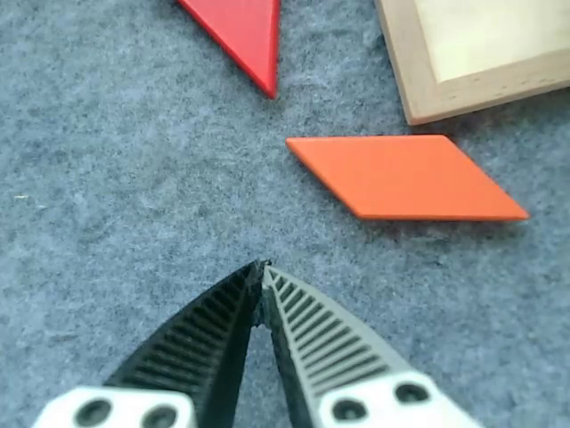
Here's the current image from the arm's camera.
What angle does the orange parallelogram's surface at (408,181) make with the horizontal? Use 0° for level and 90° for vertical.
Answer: 1°
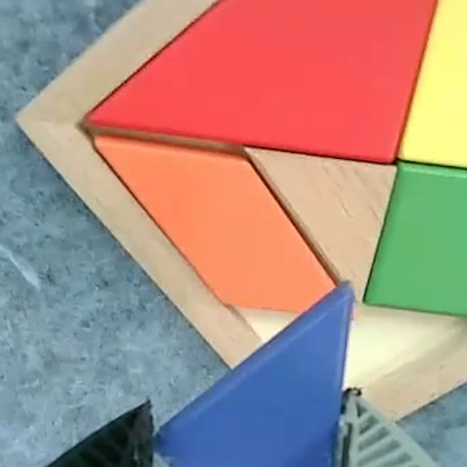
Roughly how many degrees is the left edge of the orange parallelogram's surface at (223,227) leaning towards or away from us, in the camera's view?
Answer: 1° away from us
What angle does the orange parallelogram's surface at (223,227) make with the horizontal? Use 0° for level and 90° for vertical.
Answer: 2°
